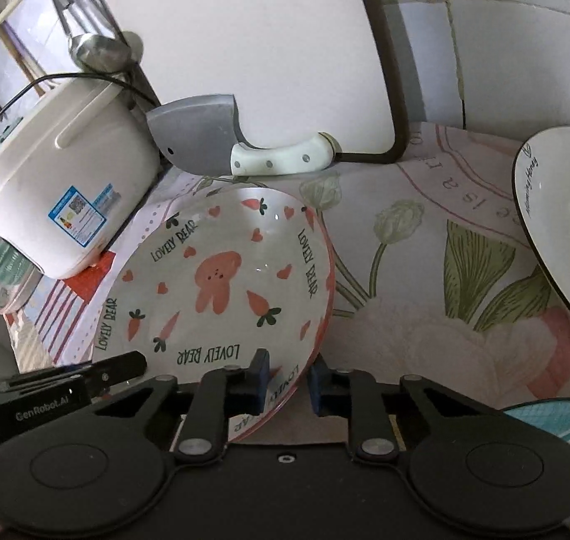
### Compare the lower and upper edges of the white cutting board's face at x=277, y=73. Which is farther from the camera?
The lower edge.

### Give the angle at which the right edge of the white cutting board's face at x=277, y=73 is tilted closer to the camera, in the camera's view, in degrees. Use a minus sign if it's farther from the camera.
33

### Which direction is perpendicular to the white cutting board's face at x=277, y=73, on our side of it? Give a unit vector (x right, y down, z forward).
[-0.51, 0.71, -0.48]

